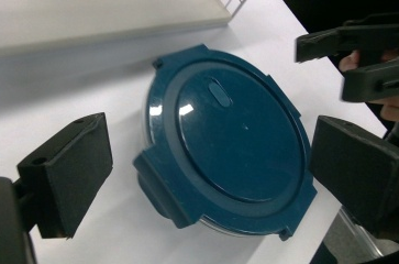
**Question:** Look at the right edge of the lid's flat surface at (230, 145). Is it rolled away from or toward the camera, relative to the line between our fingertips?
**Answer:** away

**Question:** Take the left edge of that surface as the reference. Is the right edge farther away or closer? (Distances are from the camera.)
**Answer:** farther away

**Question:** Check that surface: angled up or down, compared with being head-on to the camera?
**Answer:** up

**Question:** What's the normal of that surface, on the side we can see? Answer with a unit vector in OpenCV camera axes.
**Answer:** [0.48, -0.41, -0.78]

